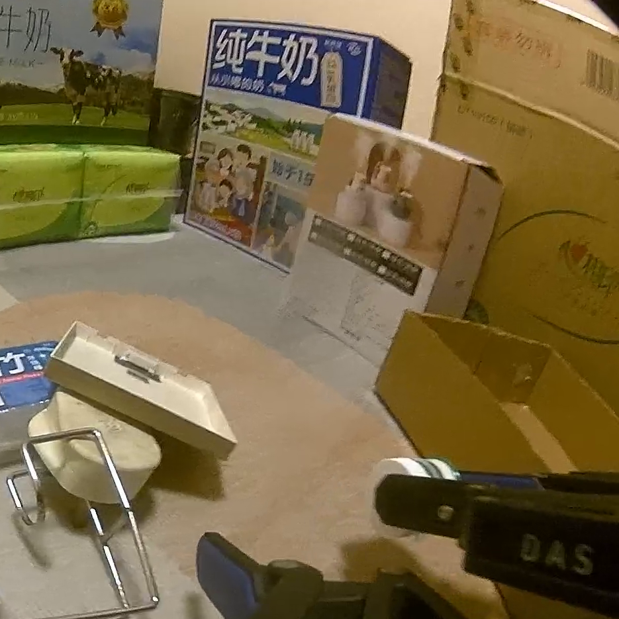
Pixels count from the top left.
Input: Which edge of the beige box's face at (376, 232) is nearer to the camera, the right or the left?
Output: Right.
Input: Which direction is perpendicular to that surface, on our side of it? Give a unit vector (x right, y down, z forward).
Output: [-0.56, 0.11, -0.82]
